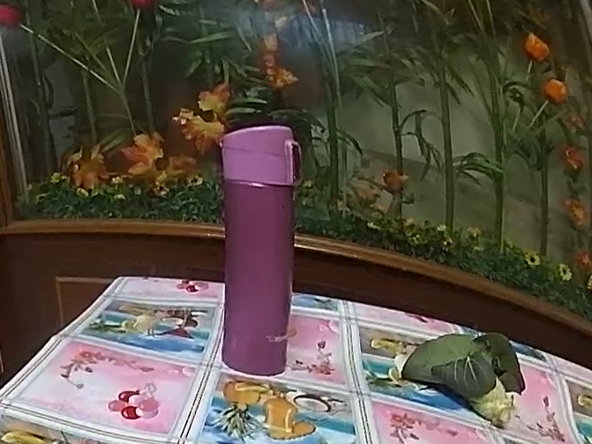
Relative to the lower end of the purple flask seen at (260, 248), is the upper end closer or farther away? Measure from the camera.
closer
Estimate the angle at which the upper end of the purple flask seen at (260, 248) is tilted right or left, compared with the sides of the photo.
1 degree right
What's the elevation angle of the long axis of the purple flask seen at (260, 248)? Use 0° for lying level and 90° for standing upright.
87 degrees
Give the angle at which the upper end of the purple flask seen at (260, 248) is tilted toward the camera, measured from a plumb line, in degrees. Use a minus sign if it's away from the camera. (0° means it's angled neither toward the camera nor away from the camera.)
1
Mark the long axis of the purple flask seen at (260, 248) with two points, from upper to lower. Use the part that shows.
(255, 122) and (253, 374)
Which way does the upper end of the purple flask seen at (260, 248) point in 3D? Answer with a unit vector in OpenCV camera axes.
(0.09, -0.99, -0.14)
